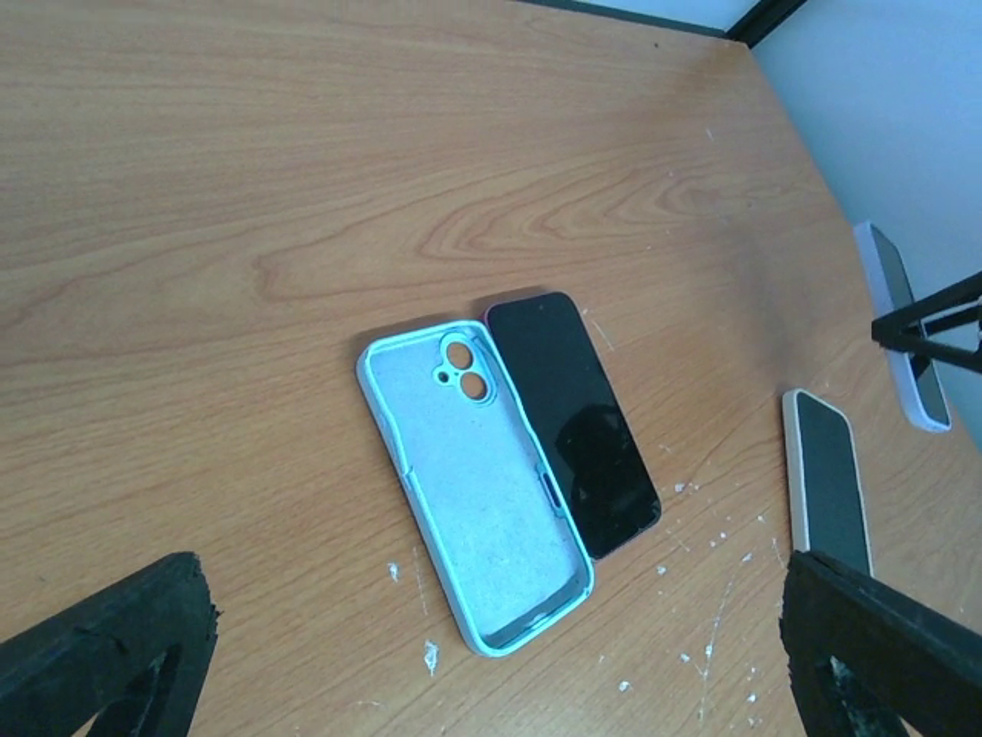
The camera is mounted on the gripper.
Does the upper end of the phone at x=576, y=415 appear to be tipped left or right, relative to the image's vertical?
Left.

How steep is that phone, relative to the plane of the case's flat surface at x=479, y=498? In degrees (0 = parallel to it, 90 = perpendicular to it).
1 degree.

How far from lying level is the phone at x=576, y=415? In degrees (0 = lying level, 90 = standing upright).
1 degree.

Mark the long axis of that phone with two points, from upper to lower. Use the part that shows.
x=523, y=292 and x=631, y=545

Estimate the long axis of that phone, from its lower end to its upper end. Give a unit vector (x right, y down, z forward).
x=-0.38, y=-0.92, z=0.14

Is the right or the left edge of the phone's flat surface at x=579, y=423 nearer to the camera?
Left.

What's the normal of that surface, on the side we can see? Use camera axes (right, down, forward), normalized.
x=0.53, y=-0.33, z=-0.78

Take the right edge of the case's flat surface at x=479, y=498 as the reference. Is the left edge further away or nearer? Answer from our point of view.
Nearer.

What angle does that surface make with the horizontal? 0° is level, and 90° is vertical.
1 degree.

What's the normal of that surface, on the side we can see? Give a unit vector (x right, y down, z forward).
x=0.52, y=-0.35, z=-0.78

